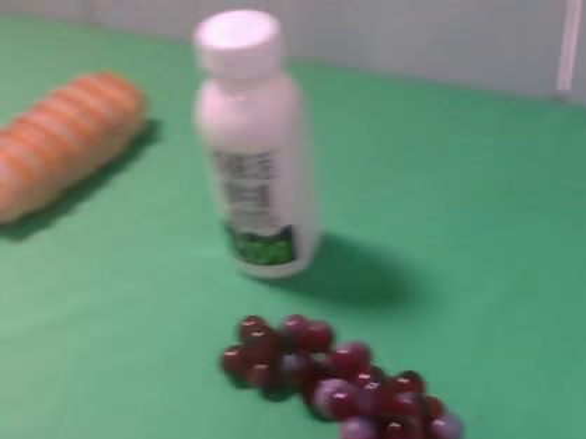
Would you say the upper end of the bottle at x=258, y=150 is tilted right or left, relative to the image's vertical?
left
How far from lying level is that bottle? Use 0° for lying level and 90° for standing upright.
87°
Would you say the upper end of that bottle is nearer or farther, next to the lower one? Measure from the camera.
nearer
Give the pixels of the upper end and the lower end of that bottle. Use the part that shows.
x=235, y=11 and x=279, y=277
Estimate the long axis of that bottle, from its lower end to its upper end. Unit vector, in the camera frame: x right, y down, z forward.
x=-0.10, y=-0.81, z=-0.58
